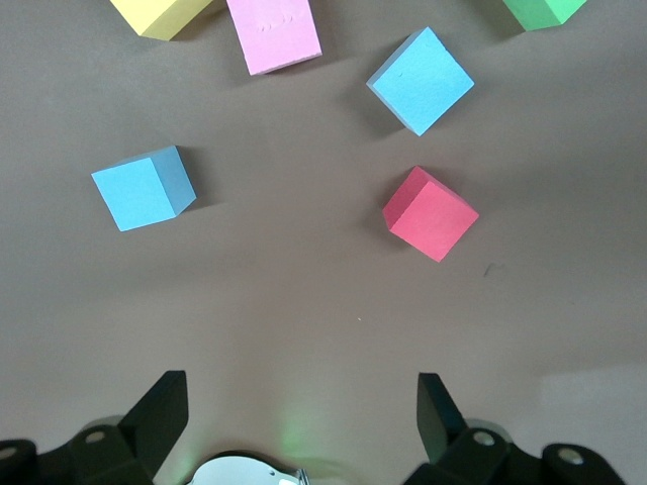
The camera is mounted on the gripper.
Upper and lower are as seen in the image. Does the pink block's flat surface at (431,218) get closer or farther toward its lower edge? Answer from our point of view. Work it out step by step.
Normal (right, down, forward): [-0.01, 0.39, -0.92]
Result: farther
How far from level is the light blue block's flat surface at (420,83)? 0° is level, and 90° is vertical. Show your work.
Normal (right, down, forward): [-0.02, 0.40, -0.91]
Up: [-0.01, 0.40, -0.91]
Result: 1 deg
